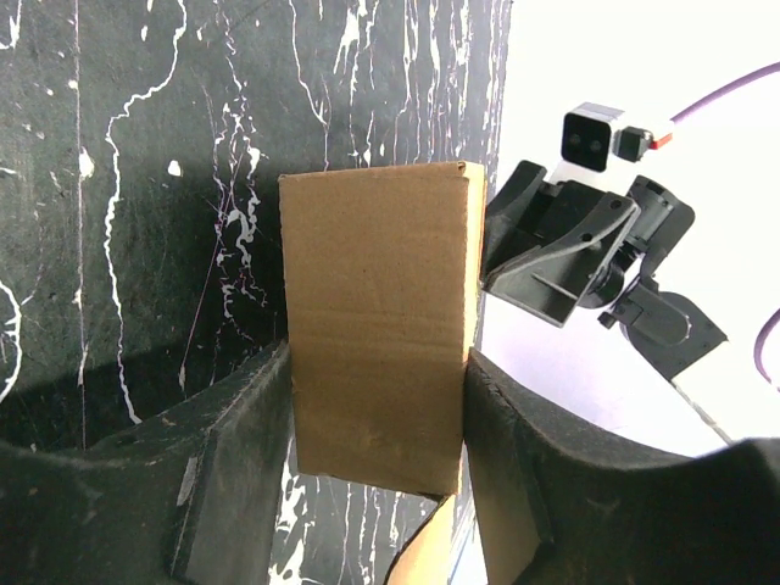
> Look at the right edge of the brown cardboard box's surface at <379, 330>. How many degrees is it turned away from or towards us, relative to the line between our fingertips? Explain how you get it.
Normal (right, down, forward): (-0.23, 0.23, -0.95)
Line between the fingertips: (1.00, 0.00, 0.01)
Result: Towards us by 14°.
